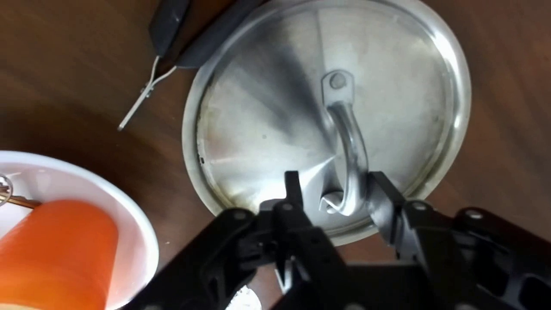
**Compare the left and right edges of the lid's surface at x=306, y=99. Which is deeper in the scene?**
The right edge.

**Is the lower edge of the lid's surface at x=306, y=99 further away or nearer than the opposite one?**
Further away.

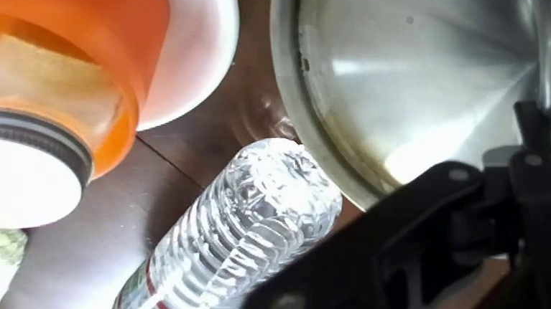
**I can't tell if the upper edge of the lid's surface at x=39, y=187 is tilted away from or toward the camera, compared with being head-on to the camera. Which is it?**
Toward.

